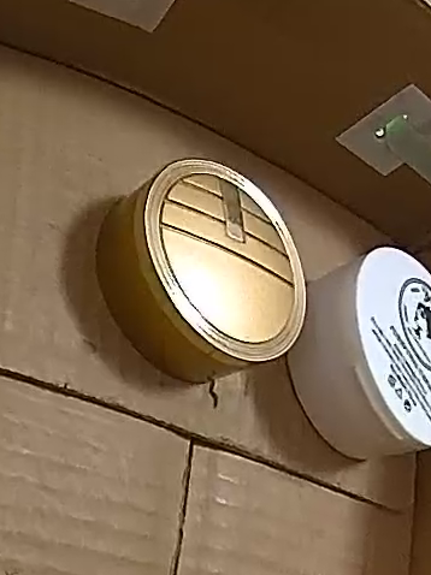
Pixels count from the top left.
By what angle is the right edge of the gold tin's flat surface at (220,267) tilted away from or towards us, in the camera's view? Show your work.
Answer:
Normal (right, down, forward): (0.59, -0.31, -0.74)
Result: 39 degrees away
